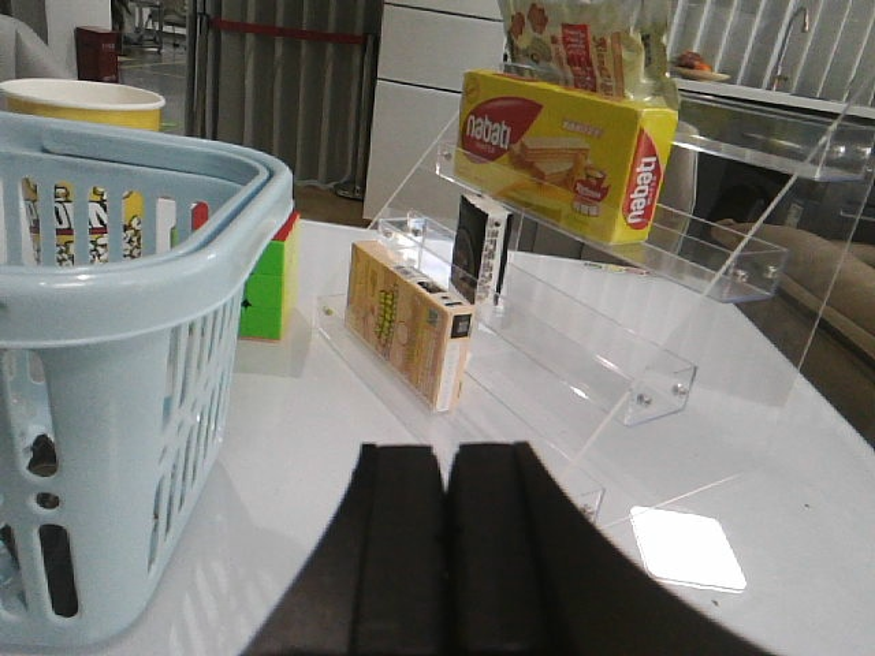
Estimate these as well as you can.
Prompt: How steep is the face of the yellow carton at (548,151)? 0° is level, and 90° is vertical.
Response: 87 deg

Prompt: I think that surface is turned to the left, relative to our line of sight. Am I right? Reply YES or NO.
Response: YES

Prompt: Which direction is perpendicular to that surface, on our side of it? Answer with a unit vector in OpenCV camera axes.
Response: x=-0.84, y=0.16, z=-0.52

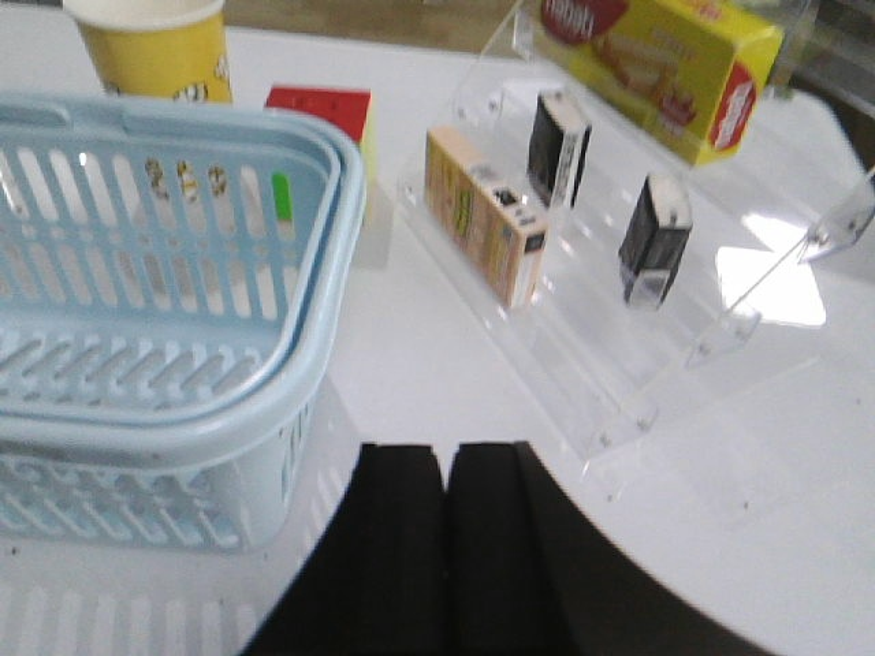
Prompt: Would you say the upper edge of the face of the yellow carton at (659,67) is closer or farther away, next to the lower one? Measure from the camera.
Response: closer

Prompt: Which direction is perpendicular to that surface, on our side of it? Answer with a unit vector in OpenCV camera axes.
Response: x=-0.89, y=0.34, z=-0.31

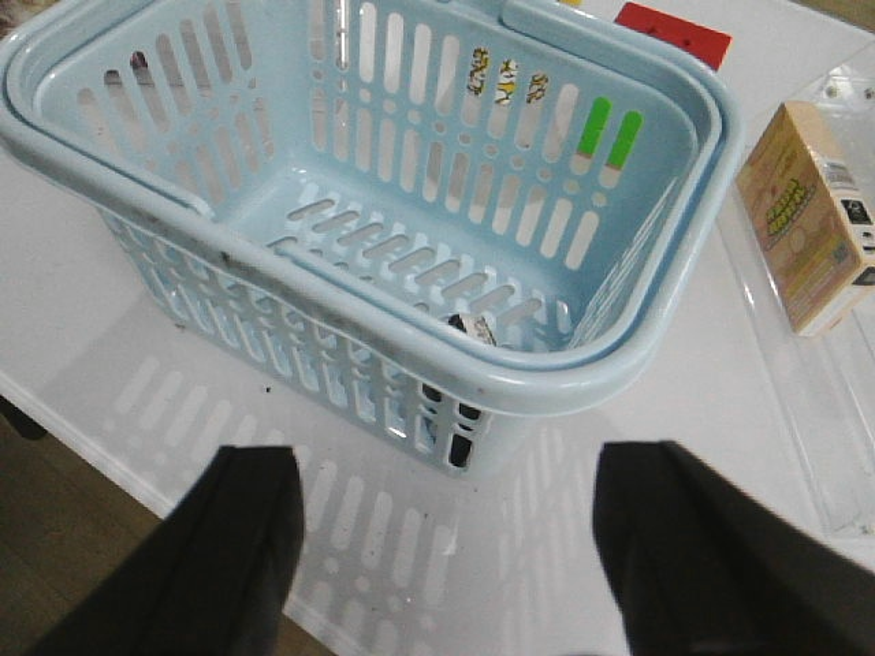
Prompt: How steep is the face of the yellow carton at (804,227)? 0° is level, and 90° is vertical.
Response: 90 deg

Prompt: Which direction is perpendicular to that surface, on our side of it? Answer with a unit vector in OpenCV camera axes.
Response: x=-0.99, y=-0.03, z=-0.10

